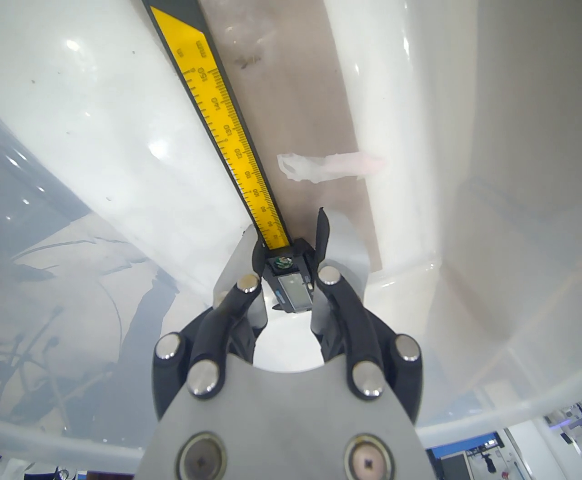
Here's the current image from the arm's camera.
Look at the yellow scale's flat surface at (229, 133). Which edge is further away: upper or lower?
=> lower
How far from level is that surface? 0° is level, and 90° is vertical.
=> 1 degree
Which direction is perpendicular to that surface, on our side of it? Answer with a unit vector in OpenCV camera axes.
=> [0.07, 0.68, -0.73]
